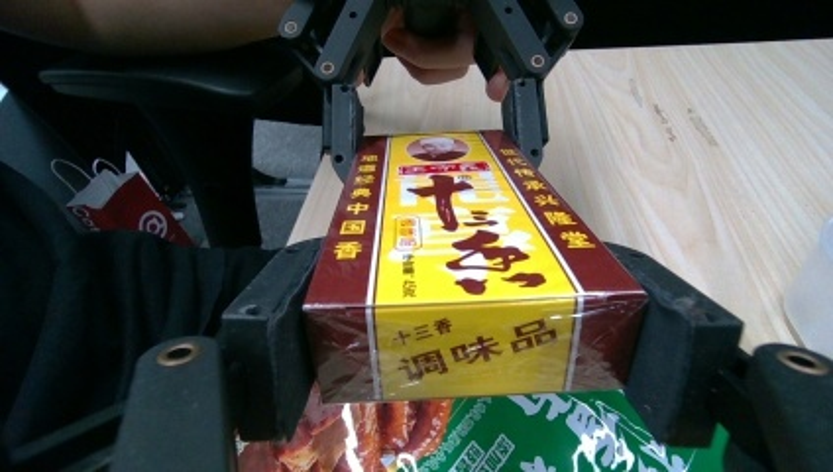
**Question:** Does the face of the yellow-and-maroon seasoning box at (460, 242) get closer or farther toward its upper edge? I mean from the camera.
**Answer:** farther

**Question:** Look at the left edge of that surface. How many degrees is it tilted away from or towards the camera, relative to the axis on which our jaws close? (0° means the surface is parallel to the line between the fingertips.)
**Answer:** 2 deg away from the camera

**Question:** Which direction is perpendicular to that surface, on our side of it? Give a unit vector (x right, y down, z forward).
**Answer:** (-0.02, -0.85, -0.53)

